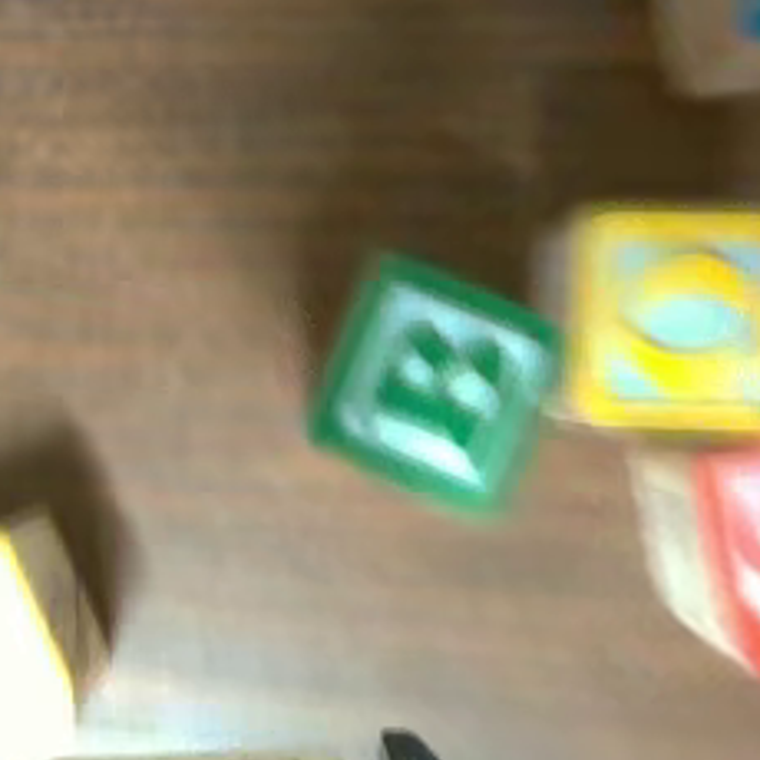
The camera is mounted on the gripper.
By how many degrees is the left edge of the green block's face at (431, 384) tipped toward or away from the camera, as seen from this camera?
Toward the camera by 8 degrees

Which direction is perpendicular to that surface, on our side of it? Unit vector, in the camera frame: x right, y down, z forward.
x=0.09, y=0.03, z=-1.00

